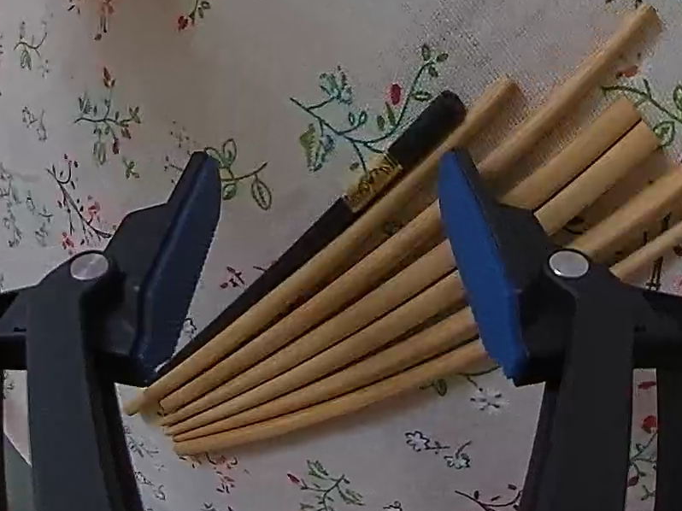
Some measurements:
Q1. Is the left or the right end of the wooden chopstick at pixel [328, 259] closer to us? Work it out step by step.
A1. Ends: left [127, 412]; right [514, 83]
Axis, right to left (right, down, forward): x=-0.61, y=0.54, z=0.57
Result: Right.

